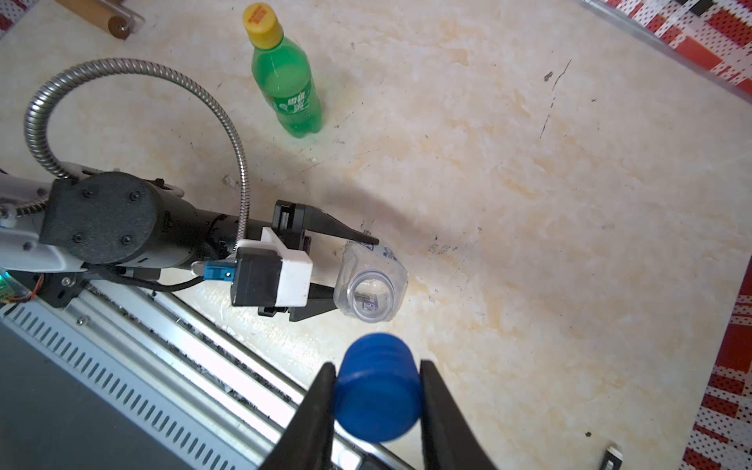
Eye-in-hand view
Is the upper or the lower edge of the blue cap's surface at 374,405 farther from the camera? Lower.
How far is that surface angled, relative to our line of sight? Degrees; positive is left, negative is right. 3
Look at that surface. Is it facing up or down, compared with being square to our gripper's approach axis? Up.
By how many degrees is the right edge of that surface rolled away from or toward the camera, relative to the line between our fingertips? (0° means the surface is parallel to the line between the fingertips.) Toward by 1°.
